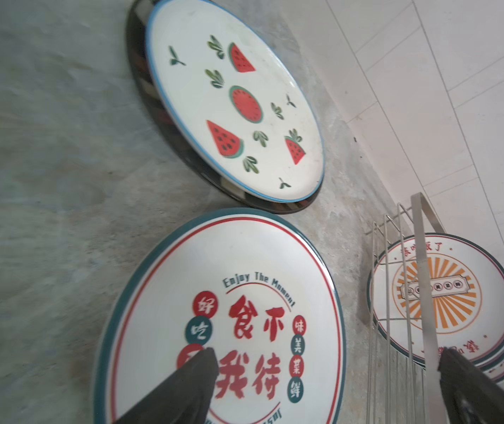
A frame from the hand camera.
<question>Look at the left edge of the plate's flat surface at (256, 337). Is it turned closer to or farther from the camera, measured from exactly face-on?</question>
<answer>Closer to the camera</answer>
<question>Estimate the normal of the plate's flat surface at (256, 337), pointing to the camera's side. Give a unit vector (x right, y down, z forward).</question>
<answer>(0.57, -0.31, -0.76)</answer>
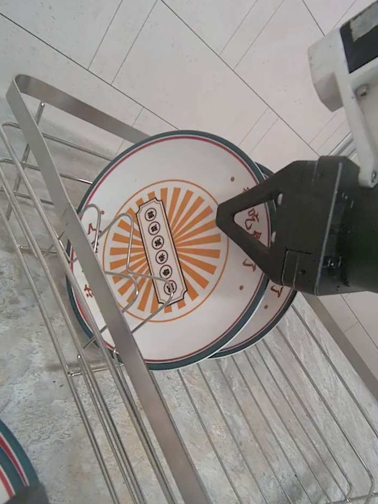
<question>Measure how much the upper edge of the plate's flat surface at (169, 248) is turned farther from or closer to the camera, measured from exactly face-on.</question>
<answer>Farther from the camera by 19°</answer>
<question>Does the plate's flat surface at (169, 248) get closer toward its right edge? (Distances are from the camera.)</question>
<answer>Yes</answer>
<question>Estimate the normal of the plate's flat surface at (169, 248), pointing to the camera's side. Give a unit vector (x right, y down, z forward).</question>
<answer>(-0.36, -0.29, -0.89)</answer>
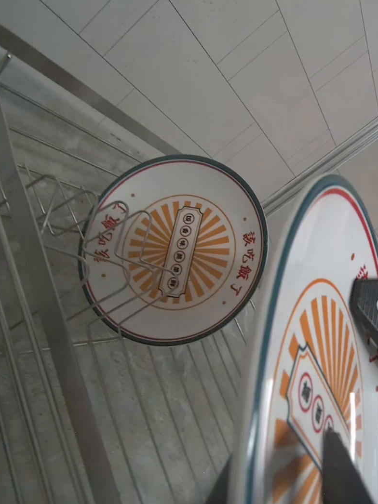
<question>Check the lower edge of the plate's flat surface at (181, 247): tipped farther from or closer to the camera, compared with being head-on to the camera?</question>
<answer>Closer to the camera</answer>
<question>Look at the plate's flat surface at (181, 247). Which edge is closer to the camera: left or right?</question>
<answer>The right edge</answer>
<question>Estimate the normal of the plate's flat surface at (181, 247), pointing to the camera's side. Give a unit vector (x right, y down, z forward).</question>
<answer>(-0.26, -0.29, -0.92)</answer>
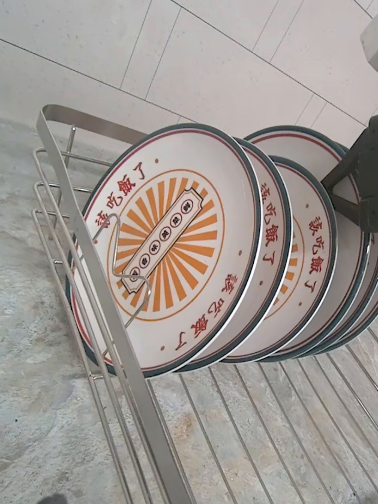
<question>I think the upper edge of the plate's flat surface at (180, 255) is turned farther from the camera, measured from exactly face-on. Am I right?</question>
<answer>Yes</answer>
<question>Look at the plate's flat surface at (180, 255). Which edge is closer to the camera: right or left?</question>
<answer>The right edge</answer>
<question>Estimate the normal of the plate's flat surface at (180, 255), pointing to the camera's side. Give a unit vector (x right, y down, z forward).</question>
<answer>(-0.59, -0.32, -0.74)</answer>
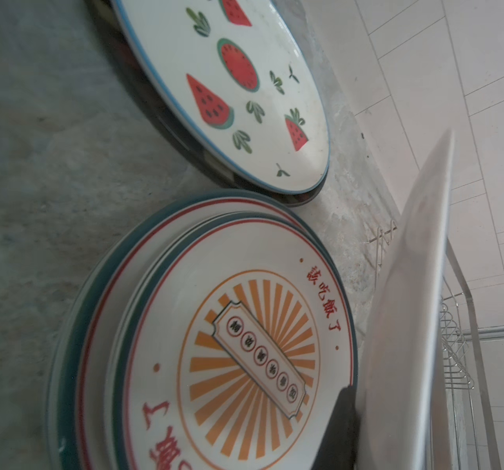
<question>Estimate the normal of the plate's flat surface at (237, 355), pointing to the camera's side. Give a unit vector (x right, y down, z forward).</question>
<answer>(0.66, -0.26, -0.70)</answer>
